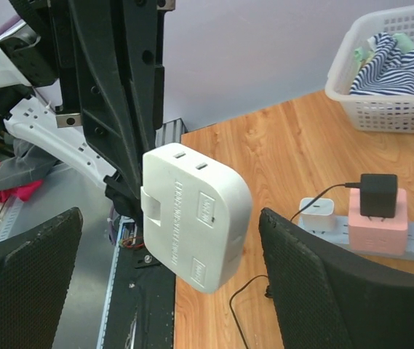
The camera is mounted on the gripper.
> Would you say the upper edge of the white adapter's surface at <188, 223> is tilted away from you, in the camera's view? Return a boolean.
False
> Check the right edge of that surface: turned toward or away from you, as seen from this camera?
Toward me.
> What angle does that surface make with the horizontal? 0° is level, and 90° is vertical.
60 deg.
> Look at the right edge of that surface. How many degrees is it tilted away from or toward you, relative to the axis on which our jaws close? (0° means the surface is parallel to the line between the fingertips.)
Toward me by 46 deg.
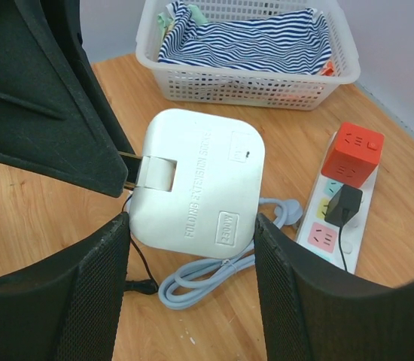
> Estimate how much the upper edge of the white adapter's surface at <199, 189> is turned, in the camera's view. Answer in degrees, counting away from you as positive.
15
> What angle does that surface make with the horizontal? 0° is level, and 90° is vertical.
16 deg.
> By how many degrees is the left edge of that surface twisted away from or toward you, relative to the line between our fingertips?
Toward me by 4 deg.
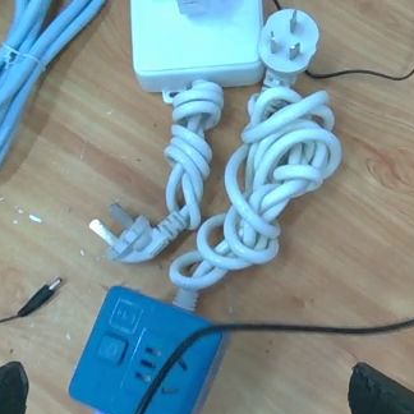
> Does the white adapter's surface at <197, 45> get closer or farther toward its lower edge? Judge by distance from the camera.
Closer.
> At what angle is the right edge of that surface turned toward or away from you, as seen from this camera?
Toward me by 5 deg.
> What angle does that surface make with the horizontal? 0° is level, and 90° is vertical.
1 deg.
